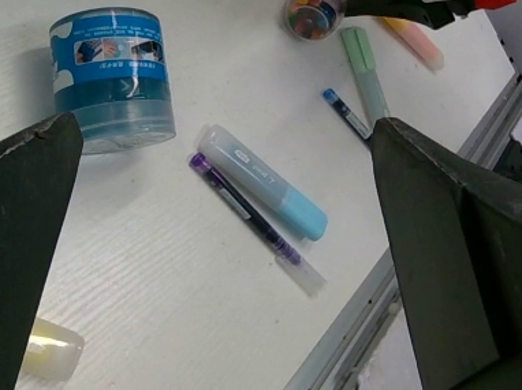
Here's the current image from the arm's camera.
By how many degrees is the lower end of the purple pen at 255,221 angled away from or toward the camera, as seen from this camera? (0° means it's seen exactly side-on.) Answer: Away by 29 deg.
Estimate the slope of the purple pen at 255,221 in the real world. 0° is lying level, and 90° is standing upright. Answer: 2 deg.
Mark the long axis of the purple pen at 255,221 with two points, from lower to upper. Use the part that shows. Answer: 318,291 and 195,155
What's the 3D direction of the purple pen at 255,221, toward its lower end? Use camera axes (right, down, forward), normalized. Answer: (0.60, 0.66, 0.45)
